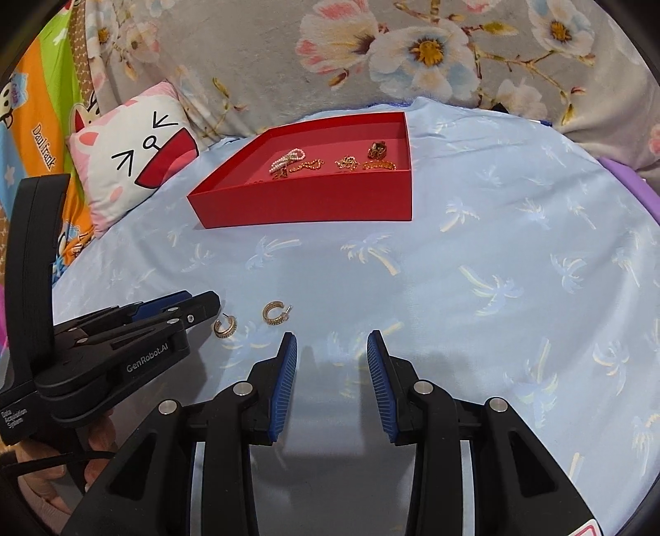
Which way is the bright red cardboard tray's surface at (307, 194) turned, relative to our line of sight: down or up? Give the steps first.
Normal (right, down, forward): (-0.22, 0.73, -0.64)
Result: down
